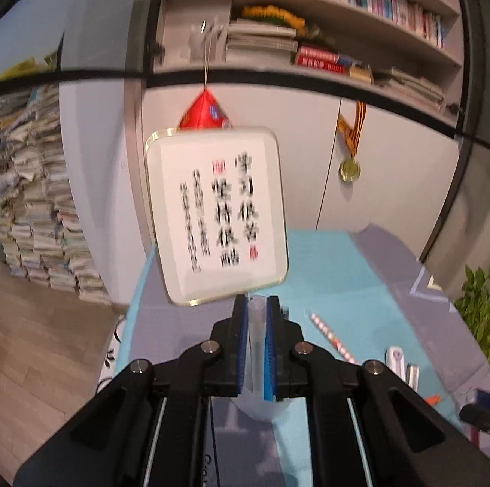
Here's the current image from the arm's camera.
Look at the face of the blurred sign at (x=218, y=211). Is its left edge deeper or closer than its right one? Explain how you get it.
Normal (right, down, forward): [0.33, 0.15, -0.93]
Result: Closer.
